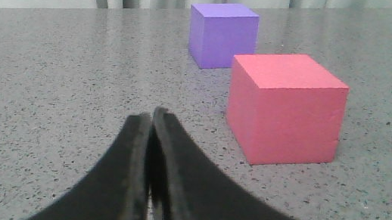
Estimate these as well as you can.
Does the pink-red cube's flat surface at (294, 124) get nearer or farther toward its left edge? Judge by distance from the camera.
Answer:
nearer
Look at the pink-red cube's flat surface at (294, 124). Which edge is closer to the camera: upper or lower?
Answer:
the upper edge
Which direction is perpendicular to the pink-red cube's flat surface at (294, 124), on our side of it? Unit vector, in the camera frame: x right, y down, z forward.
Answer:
[0.15, 0.50, -0.85]
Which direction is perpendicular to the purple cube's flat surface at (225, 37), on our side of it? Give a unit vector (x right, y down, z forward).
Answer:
[0.21, 0.50, -0.84]
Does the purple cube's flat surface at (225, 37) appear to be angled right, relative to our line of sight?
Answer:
yes
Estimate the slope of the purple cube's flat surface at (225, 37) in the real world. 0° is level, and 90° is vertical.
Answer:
90°
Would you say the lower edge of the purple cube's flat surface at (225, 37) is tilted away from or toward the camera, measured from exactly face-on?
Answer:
away from the camera
